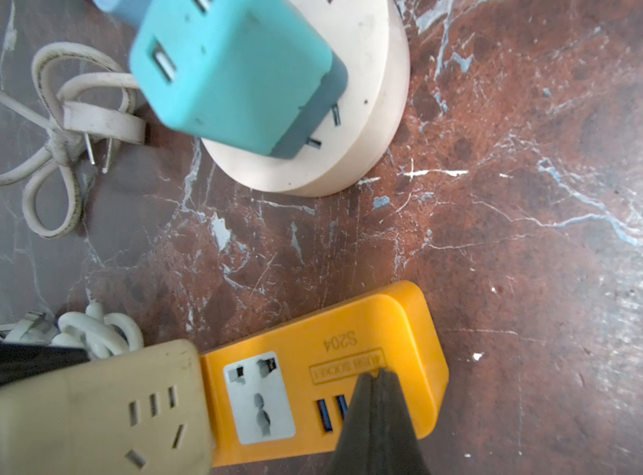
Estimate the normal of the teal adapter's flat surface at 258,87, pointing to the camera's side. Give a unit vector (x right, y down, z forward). x=0.55, y=0.77, z=-0.31
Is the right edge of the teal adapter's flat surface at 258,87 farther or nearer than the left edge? Farther
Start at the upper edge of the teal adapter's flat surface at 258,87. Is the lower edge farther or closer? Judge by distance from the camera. Farther
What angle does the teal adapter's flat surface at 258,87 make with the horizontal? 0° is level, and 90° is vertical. 89 deg
